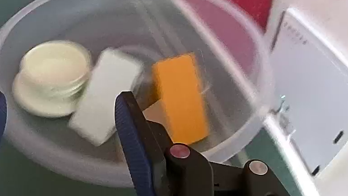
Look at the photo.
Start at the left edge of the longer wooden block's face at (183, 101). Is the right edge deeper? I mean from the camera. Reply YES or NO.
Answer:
YES
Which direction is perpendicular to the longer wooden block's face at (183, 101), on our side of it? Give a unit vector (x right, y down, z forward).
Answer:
x=0.42, y=0.00, z=-0.91
